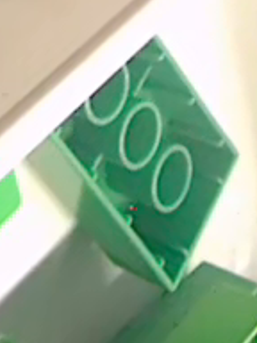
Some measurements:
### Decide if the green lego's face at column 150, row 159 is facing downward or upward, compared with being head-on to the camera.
Downward

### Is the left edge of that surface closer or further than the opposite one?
Closer

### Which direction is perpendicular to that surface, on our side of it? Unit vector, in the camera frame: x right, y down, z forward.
x=0.67, y=0.39, z=-0.63

